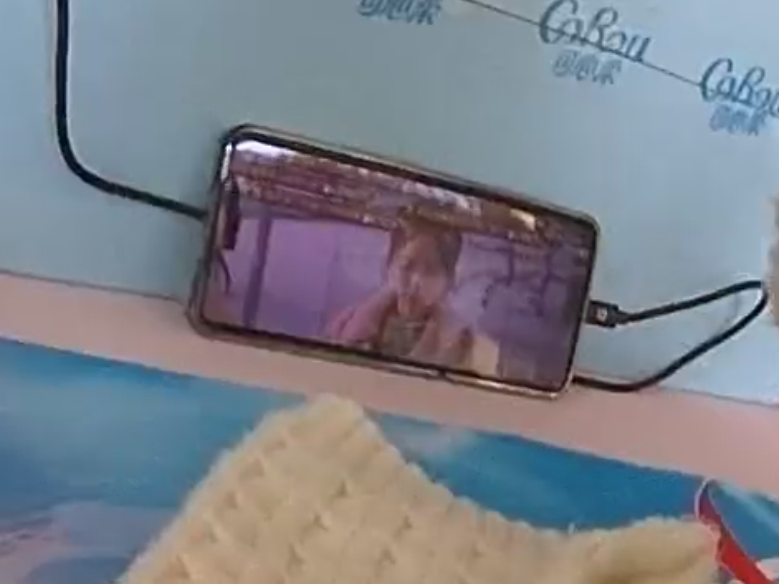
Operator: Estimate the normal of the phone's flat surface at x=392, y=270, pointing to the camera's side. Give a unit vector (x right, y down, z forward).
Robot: (0.44, 0.08, -0.90)
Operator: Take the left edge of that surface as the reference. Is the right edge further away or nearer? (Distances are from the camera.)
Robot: further away
